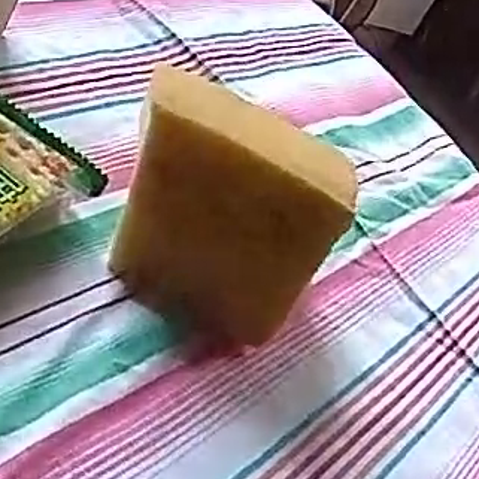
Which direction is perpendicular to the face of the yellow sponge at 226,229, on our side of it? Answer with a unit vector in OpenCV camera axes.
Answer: (-0.10, 0.41, -0.91)
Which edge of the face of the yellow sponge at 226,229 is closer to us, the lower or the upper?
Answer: the upper edge
